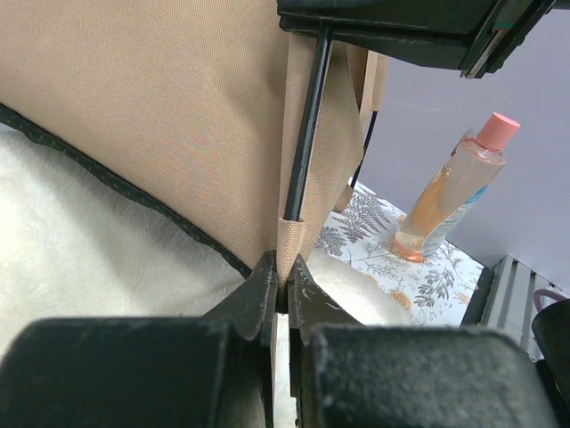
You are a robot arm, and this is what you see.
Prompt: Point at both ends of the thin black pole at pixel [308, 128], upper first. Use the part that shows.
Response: [327, 24] and [291, 220]

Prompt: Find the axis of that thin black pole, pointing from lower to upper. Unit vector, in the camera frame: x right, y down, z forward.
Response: (0.18, -0.98, 0.11)

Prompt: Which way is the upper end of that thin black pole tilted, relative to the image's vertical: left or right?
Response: Right

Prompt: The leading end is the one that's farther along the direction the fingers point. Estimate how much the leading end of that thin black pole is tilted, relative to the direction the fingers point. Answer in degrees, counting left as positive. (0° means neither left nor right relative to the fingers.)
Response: -12

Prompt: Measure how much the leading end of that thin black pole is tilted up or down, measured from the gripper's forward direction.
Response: 35 degrees up

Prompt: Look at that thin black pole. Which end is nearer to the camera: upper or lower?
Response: Lower

